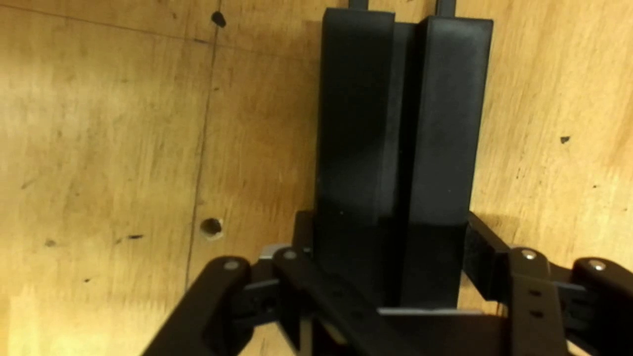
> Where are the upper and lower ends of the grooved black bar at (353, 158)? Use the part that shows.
(360, 8) and (346, 301)
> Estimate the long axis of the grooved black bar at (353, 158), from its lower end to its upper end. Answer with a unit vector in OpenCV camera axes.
[0.02, -0.98, -0.20]
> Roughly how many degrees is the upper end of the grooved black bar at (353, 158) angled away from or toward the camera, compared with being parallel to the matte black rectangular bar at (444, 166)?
0°.
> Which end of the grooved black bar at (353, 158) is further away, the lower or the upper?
Lower.
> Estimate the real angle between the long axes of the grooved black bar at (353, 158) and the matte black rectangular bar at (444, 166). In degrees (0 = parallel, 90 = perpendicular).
0°.
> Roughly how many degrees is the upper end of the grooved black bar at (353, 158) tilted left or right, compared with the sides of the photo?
3° right.
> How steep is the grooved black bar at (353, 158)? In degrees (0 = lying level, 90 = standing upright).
3°.
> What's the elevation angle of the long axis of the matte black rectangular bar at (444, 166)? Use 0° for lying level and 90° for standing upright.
4°.
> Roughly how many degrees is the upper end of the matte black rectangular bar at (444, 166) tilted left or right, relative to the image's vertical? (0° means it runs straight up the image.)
6° right.
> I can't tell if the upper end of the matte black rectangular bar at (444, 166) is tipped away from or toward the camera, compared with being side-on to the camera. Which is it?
Toward.
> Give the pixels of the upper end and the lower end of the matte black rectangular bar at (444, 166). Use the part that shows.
(459, 15) and (429, 310)
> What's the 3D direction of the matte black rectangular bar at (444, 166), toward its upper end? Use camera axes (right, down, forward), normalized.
[0.03, -0.98, -0.21]
